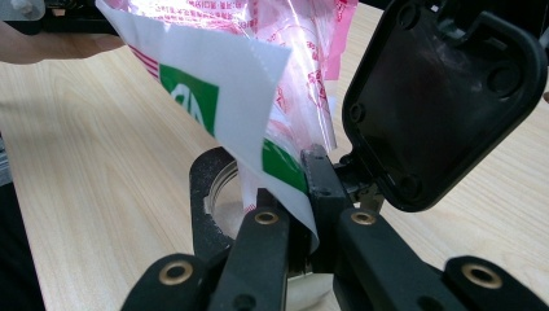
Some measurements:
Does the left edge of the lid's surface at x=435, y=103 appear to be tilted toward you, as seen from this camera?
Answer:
No
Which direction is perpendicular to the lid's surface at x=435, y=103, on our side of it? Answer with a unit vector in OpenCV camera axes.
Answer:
(-0.96, 0.02, -0.29)
